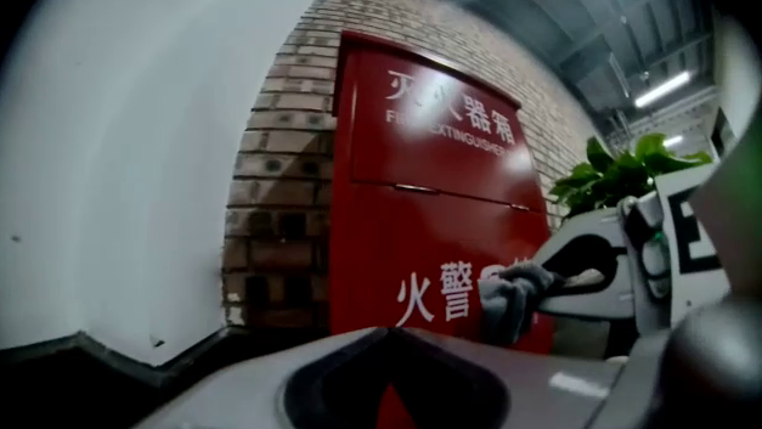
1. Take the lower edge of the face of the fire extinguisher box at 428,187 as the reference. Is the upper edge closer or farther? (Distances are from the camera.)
Farther.
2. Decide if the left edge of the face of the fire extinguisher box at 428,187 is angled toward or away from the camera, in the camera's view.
Toward the camera.
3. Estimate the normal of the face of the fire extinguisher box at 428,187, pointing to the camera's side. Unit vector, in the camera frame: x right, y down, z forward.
(0.29, -0.25, -0.93)
